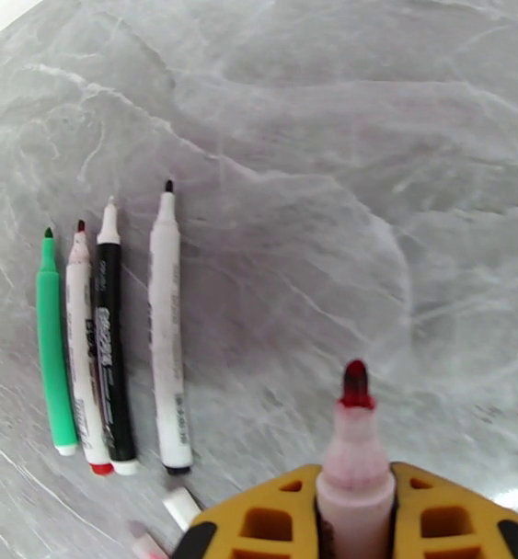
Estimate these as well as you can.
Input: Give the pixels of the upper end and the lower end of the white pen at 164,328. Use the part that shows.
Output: 169,180 and 181,474
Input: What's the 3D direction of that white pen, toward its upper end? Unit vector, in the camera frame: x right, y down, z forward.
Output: [-0.04, -0.99, 0.16]
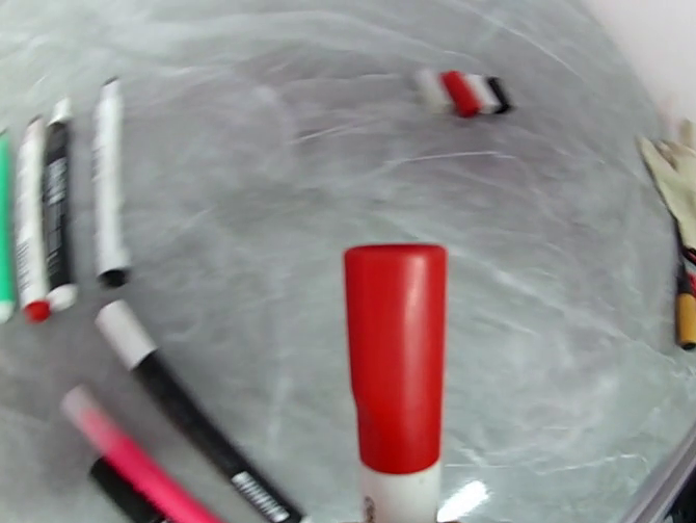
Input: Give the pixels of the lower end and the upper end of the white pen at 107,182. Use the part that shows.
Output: 115,287 and 111,79
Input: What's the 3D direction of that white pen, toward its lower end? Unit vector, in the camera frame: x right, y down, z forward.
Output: [0.29, 0.92, -0.27]
